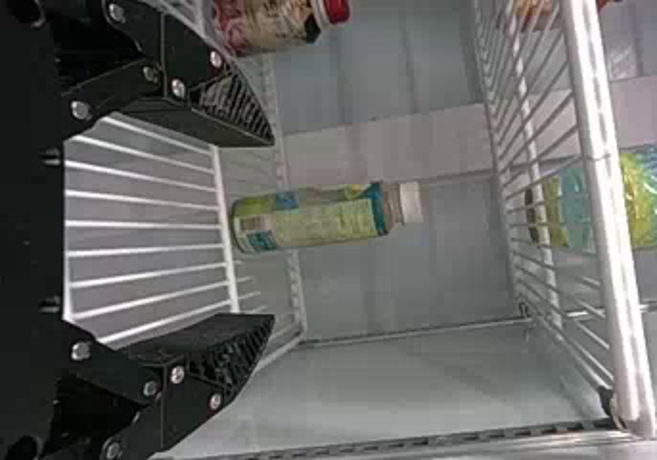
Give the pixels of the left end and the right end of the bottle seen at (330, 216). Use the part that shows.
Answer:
(231, 229) and (420, 205)
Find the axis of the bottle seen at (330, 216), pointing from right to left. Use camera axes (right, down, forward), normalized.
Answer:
(-0.96, 0.12, 0.25)
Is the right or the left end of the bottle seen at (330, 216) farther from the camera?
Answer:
Left.
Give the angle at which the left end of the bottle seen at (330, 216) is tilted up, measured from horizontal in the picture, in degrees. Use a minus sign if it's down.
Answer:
-7
